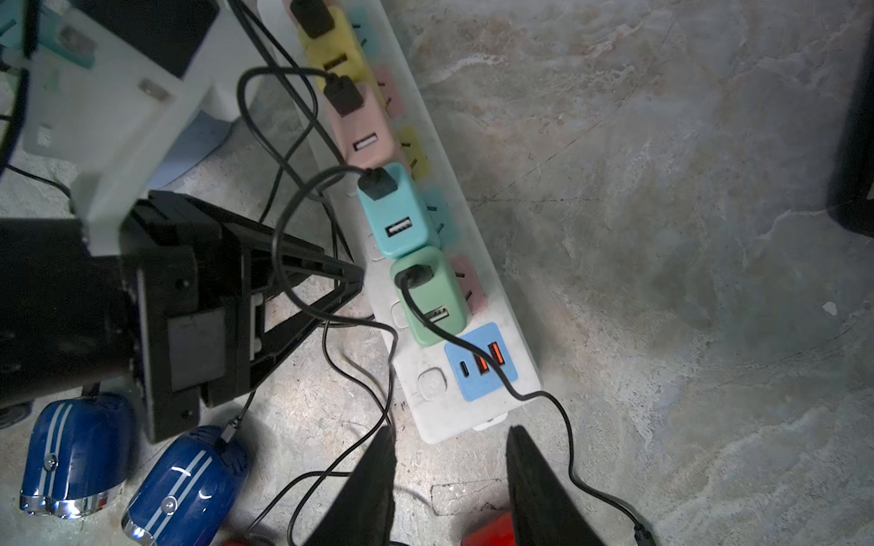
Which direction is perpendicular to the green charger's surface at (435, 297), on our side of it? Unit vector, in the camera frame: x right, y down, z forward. x=-0.07, y=-0.02, z=-1.00
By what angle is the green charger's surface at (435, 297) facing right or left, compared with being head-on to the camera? Left by 4 deg.
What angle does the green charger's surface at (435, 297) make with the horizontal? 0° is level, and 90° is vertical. 3 deg.
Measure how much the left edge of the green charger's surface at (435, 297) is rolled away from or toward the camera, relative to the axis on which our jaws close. Away by 2 deg.
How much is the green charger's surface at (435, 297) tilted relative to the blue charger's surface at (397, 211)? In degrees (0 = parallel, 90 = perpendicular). 1 deg.
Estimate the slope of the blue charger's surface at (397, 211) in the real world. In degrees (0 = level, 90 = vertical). 3 deg.
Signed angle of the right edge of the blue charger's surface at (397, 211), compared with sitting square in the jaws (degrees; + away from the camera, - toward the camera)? -2
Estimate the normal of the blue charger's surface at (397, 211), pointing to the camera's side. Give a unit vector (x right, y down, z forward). x=-0.06, y=-0.03, z=-1.00
